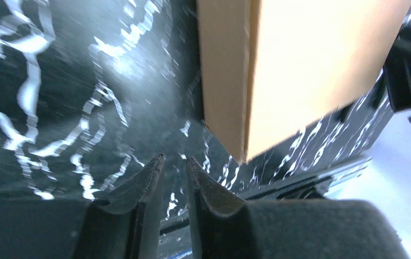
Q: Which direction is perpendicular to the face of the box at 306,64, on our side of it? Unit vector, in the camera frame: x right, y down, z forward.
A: x=0.58, y=0.50, z=-0.65
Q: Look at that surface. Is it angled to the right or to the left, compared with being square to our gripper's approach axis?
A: to the right
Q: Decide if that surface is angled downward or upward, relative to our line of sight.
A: downward
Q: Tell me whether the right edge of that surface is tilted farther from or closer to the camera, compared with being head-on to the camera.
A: farther from the camera
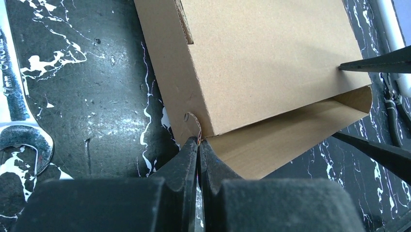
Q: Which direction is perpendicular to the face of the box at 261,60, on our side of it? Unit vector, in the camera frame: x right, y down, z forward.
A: x=0.51, y=-0.19, z=-0.84
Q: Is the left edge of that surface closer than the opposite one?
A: yes
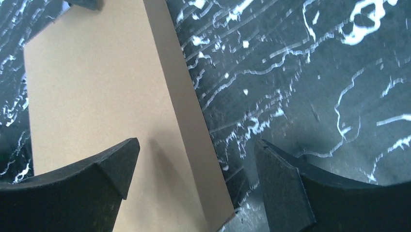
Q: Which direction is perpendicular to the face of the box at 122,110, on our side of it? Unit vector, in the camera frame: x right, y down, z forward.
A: x=-0.39, y=-0.12, z=-0.91
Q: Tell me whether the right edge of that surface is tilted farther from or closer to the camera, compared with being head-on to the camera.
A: closer to the camera
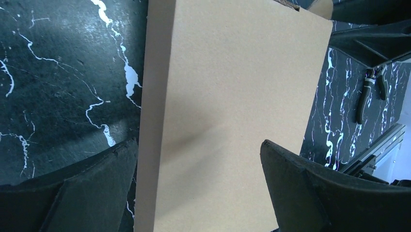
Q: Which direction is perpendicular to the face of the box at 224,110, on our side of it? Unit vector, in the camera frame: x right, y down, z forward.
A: x=0.53, y=0.26, z=-0.81
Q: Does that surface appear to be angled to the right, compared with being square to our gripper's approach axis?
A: yes
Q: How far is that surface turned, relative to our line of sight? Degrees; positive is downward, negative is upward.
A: 17
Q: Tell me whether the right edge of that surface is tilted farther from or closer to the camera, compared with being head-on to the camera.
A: farther from the camera
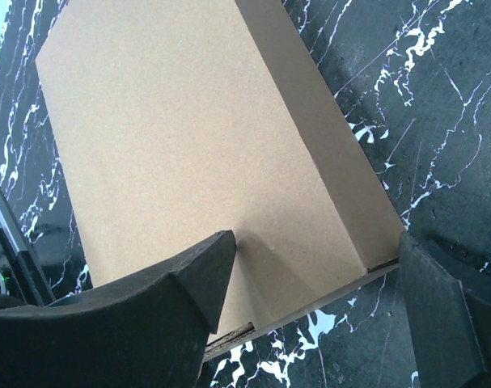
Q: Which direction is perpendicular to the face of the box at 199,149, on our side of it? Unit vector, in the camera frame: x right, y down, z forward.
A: x=-0.69, y=-0.01, z=-0.73
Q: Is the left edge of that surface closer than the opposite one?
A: no
